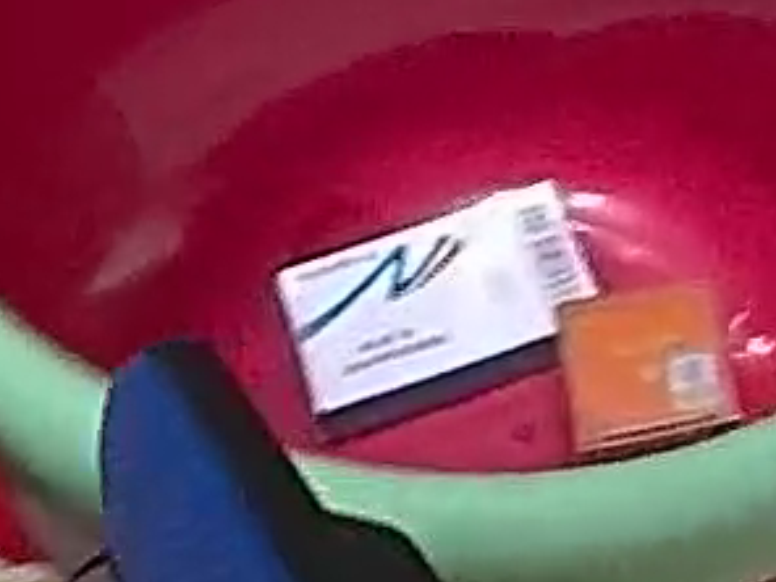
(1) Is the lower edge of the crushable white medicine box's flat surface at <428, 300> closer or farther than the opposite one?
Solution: closer
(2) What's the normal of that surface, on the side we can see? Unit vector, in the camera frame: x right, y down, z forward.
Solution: (-0.08, -0.48, -0.88)
